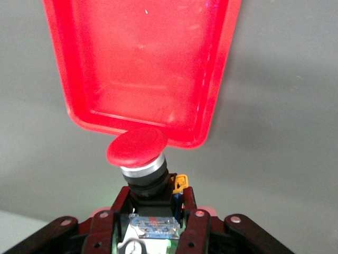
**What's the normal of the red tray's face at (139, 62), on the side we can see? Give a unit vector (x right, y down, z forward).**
x=-0.19, y=0.53, z=-0.82

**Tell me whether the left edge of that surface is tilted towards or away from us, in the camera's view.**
away

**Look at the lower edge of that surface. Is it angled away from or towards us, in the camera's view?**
away

